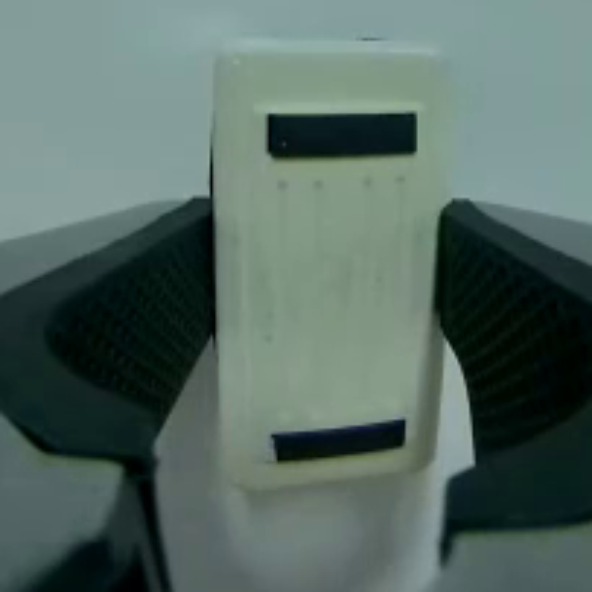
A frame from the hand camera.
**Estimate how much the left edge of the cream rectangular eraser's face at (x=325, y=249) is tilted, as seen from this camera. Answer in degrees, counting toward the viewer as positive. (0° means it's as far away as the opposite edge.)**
6

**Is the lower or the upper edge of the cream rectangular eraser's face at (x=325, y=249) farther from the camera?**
lower

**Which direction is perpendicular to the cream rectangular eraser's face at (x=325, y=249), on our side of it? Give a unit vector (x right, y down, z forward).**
x=0.04, y=0.44, z=-0.90

